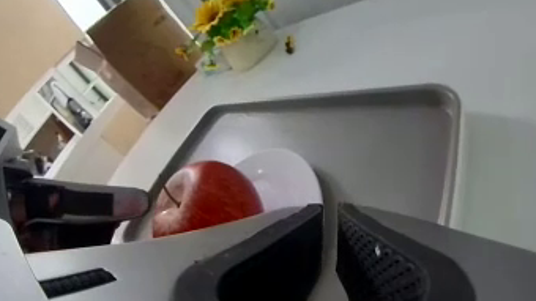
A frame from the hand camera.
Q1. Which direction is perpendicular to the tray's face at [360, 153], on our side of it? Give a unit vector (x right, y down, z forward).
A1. x=-0.64, y=-0.50, z=-0.59

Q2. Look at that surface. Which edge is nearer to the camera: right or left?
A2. The right edge.

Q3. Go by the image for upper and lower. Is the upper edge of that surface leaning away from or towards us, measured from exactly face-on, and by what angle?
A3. 30 degrees away from us.

